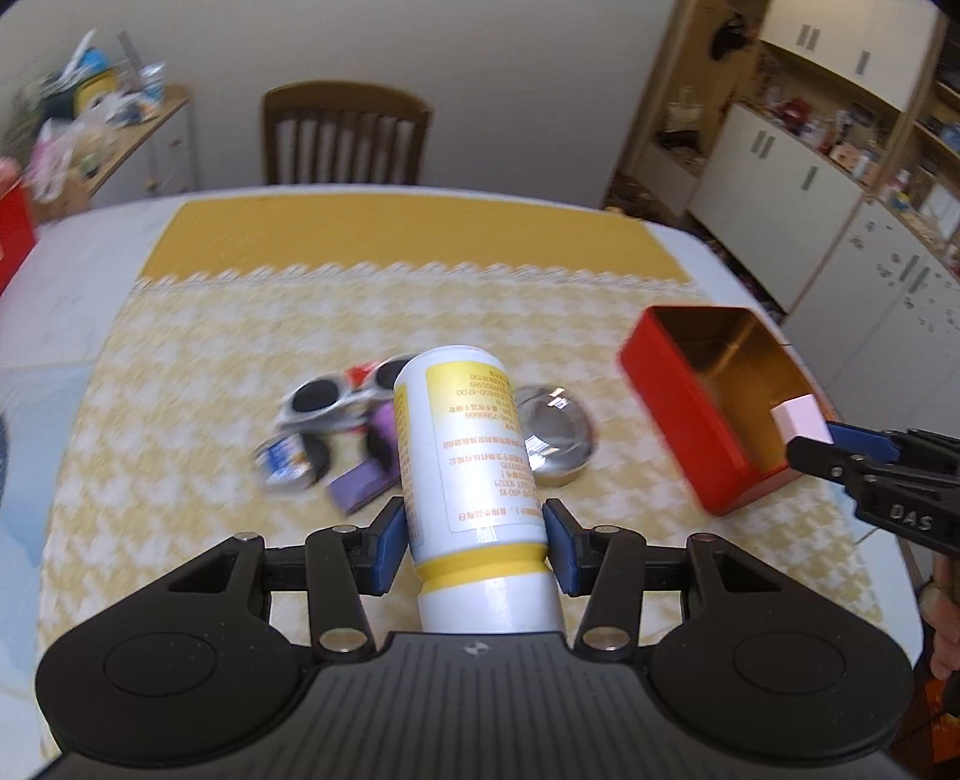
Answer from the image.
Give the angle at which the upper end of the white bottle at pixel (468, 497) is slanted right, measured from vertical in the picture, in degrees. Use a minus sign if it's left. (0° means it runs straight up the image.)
-8
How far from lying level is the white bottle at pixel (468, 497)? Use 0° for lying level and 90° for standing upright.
9°
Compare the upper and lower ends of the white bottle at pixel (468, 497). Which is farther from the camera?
upper
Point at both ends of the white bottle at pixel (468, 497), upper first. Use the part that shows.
(446, 346) and (491, 647)
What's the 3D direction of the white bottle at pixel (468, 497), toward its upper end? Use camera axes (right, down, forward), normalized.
x=-0.15, y=-0.86, z=0.48
